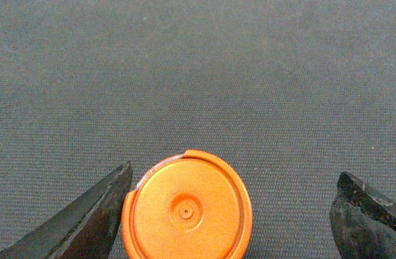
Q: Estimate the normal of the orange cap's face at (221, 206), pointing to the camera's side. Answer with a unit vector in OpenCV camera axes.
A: x=-0.02, y=-0.42, z=-0.91
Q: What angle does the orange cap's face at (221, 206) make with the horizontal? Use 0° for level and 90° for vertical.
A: 6 degrees.
